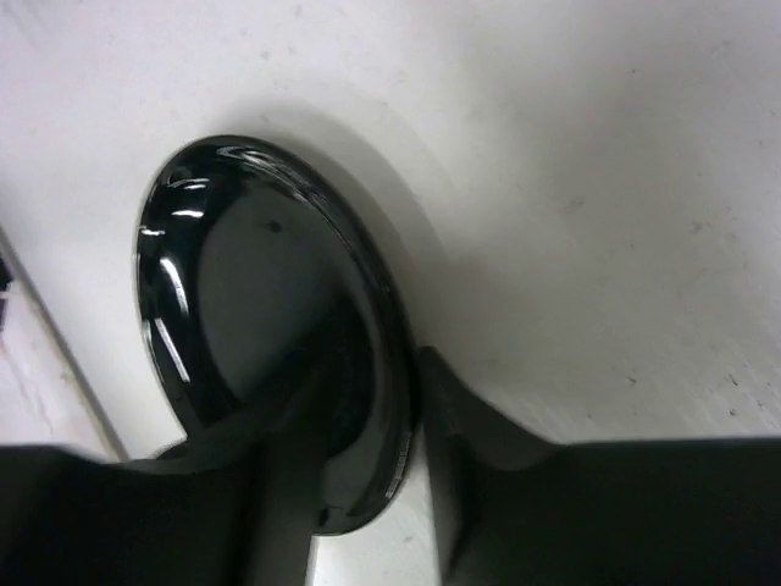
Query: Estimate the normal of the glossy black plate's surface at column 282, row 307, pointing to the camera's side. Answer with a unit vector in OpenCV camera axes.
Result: x=-0.57, y=0.21, z=-0.80
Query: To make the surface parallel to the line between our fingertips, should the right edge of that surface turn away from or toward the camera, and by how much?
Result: Turn it away from the camera by 34 degrees.
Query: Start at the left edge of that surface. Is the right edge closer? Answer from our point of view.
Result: Yes.
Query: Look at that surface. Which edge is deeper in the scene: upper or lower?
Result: The lower edge.
